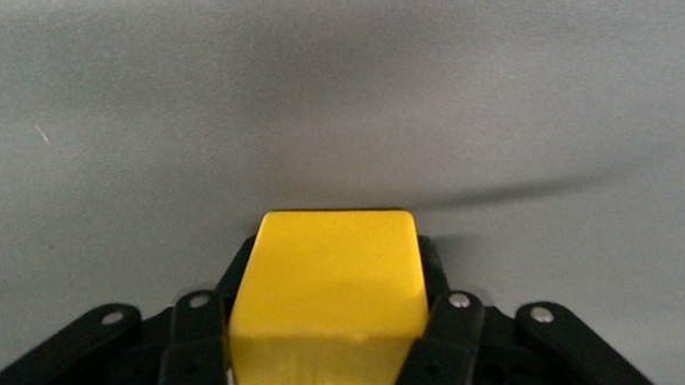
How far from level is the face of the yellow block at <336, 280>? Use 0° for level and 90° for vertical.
85°
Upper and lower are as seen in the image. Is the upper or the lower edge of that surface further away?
upper
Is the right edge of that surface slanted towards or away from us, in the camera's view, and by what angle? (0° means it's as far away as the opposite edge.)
towards by 2°
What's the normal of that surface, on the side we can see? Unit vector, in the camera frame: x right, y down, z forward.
x=-0.01, y=-0.81, z=-0.59
